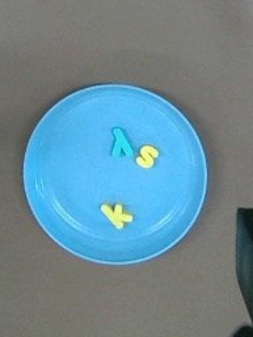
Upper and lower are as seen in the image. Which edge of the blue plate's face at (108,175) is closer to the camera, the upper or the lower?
The upper edge
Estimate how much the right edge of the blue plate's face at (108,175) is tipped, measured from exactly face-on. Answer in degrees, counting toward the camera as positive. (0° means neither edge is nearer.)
4
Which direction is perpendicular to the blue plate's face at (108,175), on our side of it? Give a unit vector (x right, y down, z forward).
(-0.04, 0.30, -0.95)
